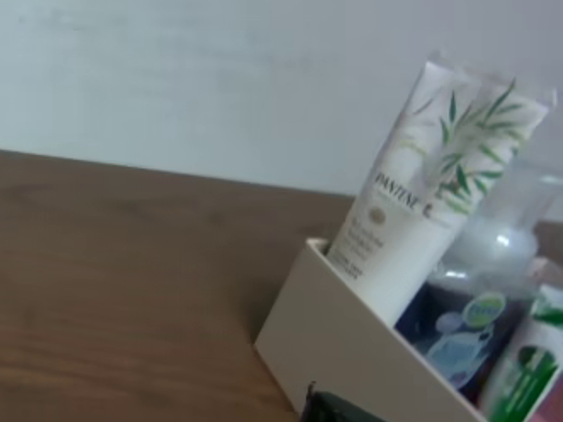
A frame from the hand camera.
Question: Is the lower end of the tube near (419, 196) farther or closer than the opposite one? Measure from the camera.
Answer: Farther.

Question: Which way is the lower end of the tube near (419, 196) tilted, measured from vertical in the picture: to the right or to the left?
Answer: Left.

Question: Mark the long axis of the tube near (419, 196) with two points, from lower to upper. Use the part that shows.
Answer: (348, 304) and (502, 72)

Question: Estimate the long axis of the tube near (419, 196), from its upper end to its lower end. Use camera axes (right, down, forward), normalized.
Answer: x=-0.42, y=0.86, z=0.30

